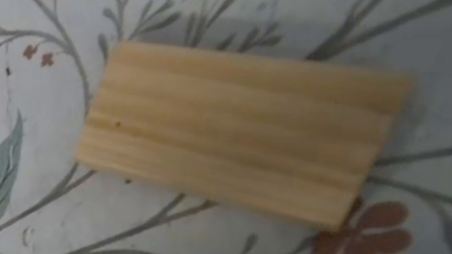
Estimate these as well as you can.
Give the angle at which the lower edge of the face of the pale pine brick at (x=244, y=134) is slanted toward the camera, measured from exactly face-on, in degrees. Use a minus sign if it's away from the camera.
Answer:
13
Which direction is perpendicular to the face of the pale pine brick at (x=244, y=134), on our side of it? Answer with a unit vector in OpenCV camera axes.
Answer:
[-0.13, -0.24, -0.96]
